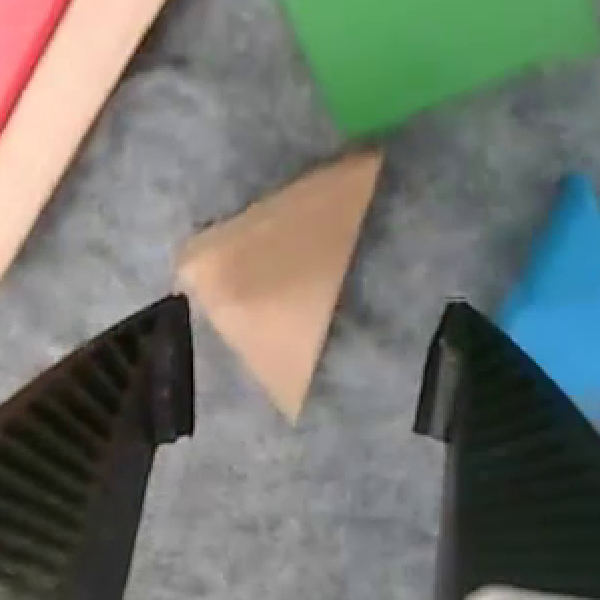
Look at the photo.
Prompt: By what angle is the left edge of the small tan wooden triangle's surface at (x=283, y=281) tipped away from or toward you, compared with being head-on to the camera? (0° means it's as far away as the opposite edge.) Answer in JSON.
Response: {"direction": "toward", "degrees": 4}

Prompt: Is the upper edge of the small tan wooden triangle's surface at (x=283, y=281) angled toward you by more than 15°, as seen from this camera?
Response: yes

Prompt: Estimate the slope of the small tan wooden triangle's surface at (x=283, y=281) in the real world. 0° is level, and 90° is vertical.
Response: 5°

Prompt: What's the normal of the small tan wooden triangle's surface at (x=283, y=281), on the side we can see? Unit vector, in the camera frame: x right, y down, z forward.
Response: x=0.08, y=0.51, z=-0.86

